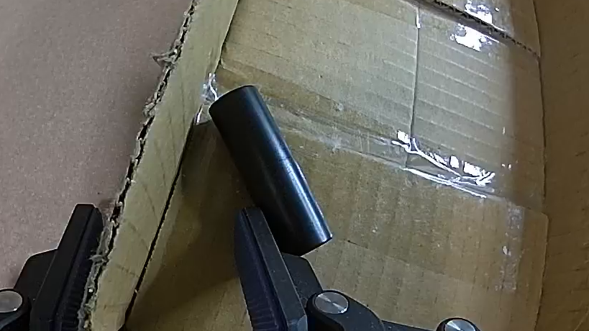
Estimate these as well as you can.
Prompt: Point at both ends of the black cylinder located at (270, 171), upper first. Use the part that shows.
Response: (228, 92) and (311, 251)

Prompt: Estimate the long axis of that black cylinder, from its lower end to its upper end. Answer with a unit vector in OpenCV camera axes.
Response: [-0.47, -0.88, 0.09]

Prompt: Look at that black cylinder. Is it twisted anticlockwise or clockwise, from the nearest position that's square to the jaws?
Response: anticlockwise

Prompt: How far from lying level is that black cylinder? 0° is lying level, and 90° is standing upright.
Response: 1°

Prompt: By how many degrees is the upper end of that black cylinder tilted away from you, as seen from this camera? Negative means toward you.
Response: 6

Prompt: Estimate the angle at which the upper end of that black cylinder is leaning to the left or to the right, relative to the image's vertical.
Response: 27° left

